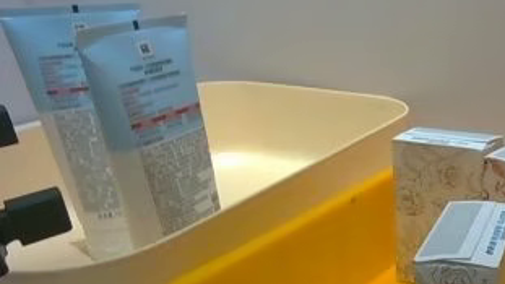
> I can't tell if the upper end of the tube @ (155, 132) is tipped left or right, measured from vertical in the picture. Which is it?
Left
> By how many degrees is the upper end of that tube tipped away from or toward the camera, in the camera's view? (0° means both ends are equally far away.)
Toward the camera by 5 degrees
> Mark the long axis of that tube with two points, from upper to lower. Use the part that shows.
(133, 17) and (177, 240)
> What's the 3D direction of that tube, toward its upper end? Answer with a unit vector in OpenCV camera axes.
(-0.14, -0.98, -0.11)
